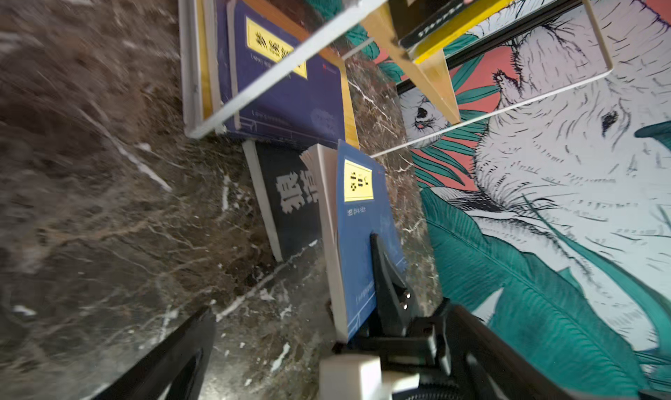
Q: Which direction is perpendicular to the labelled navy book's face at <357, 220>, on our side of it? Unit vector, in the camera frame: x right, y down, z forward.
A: [0.88, -0.10, -0.47]
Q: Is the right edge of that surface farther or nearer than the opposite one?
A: farther
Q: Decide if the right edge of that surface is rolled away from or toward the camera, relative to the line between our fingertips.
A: away from the camera
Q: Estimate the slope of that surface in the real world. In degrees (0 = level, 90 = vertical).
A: 10°
